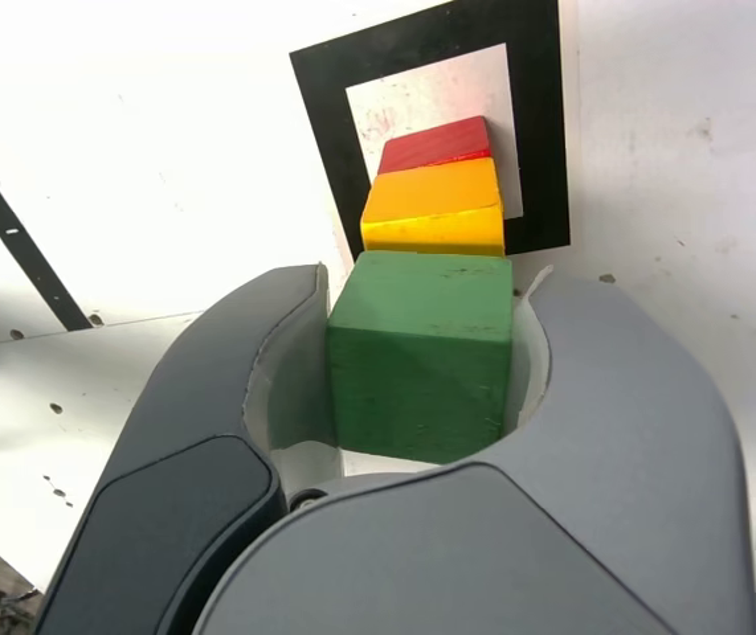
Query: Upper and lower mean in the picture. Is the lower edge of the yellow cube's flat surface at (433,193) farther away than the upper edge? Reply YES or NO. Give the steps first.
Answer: Normal (right, down, forward): (-0.19, -0.80, -0.57)
Result: NO
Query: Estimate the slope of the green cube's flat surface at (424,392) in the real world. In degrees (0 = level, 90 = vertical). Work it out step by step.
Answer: Normal (right, down, forward): (-0.20, 0.46, -0.87)
Up: (-0.10, 0.59, -0.80)
Result: 10 degrees.
